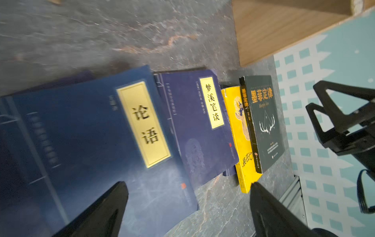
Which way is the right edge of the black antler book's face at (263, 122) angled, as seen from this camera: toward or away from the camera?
Away from the camera
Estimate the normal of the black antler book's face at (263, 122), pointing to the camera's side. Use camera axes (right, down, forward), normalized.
(0.59, -0.09, -0.80)
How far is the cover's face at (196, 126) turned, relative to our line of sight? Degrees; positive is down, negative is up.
-5
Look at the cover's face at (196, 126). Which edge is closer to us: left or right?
The left edge
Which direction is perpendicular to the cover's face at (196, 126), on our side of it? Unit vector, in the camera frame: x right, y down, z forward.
(0.52, -0.11, -0.85)
